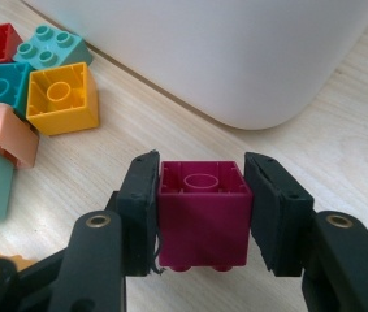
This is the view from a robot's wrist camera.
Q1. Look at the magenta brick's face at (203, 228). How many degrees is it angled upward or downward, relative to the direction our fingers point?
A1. 4 degrees upward

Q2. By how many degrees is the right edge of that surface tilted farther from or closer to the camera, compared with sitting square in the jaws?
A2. 0 degrees

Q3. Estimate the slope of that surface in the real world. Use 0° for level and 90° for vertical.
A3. 40 degrees

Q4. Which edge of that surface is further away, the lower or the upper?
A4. the lower edge

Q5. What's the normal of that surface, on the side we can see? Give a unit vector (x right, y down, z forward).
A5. [0.03, 0.24, -0.97]

